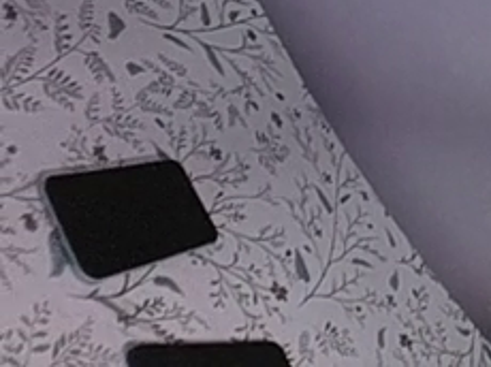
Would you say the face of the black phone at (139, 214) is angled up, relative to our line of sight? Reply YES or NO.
YES

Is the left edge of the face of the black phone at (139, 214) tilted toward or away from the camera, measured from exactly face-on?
Toward.

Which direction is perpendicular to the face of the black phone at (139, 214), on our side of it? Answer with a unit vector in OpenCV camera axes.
[0.68, -0.46, -0.57]

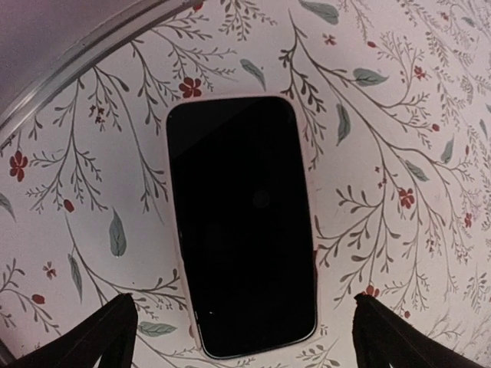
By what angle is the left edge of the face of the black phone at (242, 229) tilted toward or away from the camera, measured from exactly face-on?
Toward by 8°.

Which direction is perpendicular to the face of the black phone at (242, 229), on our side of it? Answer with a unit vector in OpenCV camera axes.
[0.15, -0.03, -0.99]

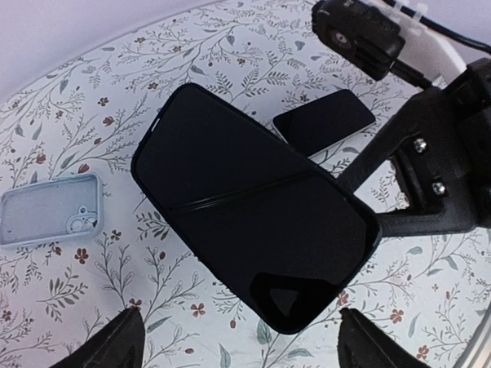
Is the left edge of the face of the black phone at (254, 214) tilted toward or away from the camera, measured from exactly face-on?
Away.

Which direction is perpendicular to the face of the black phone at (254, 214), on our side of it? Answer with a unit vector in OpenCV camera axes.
[-0.44, -0.15, -0.88]

